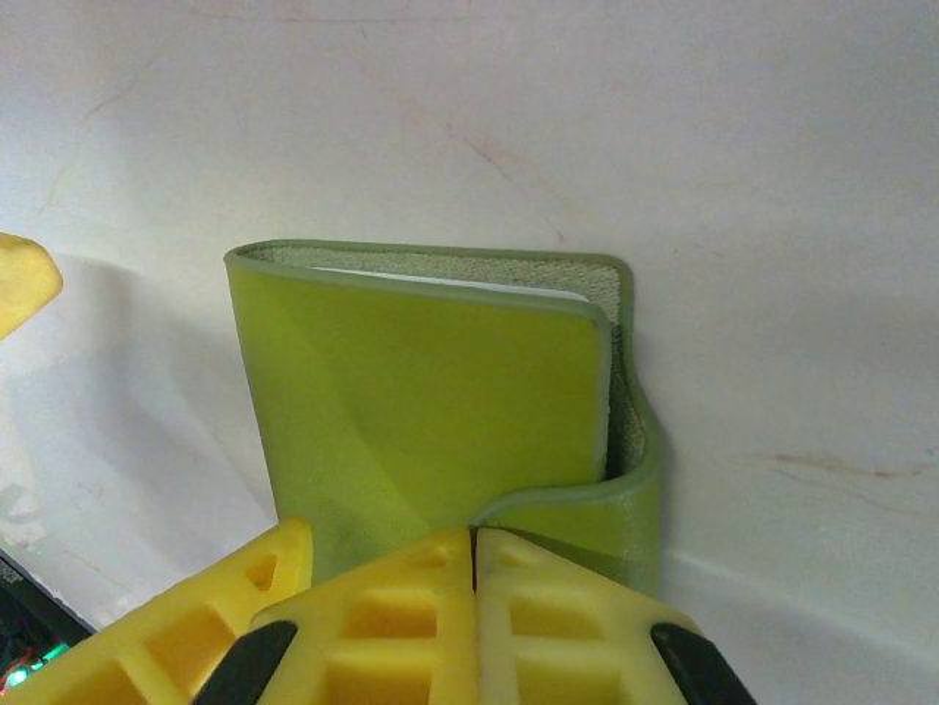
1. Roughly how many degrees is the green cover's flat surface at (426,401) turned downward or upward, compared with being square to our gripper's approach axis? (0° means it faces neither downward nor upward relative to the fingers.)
0°
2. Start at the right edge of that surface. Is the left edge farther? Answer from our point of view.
Yes
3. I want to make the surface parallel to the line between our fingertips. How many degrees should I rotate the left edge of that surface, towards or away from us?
Turn it 29° towards us
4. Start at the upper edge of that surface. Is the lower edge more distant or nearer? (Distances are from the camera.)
More distant
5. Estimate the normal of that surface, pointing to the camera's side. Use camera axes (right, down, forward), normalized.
x=-0.48, y=0.39, z=-0.79
